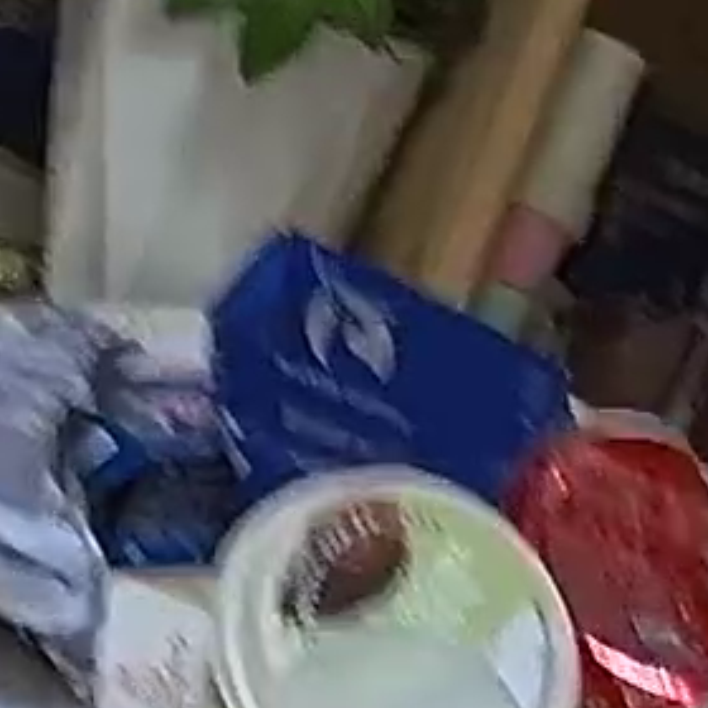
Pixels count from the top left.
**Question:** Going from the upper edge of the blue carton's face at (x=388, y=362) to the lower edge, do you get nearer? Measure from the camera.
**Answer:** Yes

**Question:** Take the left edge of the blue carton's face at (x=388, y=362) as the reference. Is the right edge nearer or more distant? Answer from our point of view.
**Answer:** More distant

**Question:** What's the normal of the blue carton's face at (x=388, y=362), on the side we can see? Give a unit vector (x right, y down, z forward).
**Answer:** x=0.60, y=-0.34, z=-0.72

